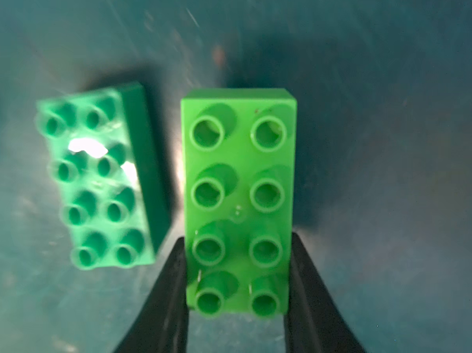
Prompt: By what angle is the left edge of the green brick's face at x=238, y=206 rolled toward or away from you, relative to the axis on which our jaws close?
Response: Away from me by 3°.

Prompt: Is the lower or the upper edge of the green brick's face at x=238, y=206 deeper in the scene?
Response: The lower edge.

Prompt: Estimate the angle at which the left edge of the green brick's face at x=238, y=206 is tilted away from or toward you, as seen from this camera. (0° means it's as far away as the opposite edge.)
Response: Toward me by 1°.

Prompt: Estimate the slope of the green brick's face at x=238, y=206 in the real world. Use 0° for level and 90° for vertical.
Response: 6°.

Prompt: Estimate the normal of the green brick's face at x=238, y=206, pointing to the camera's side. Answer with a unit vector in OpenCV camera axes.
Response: [0.00, 0.39, -0.92]

